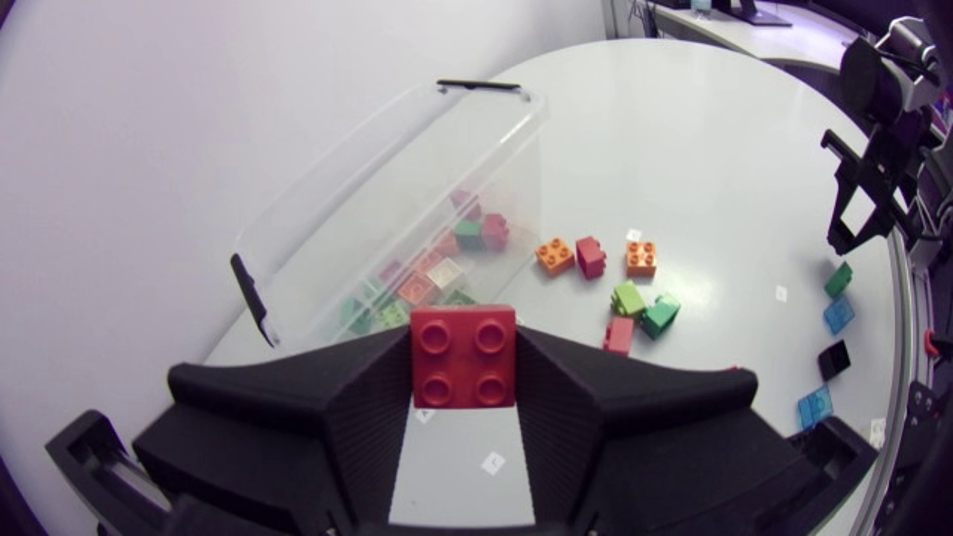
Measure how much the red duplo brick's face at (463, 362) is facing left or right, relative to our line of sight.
0°

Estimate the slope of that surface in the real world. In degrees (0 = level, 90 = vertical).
38°

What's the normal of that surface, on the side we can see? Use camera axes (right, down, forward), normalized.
[0.03, -0.05, -1.00]

